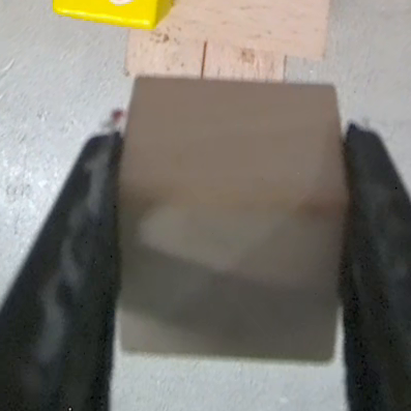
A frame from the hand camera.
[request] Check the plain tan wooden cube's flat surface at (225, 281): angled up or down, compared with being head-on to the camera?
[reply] down
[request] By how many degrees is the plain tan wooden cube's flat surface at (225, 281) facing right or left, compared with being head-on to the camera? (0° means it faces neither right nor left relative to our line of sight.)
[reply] 3° left
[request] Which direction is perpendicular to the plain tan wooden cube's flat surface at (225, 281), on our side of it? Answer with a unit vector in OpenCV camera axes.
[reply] x=-0.06, y=0.64, z=-0.77
